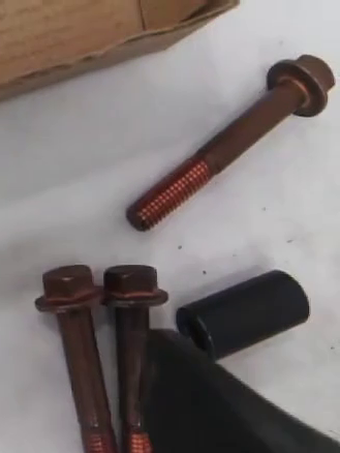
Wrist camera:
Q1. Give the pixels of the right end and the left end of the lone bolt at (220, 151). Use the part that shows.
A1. (326, 63) and (131, 225)

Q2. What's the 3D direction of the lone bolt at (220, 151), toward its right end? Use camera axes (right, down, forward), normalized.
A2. x=0.71, y=-0.63, z=0.30

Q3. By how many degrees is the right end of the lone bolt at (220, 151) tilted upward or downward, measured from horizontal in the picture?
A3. 40° upward.

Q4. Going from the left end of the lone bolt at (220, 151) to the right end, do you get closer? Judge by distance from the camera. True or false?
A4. False.

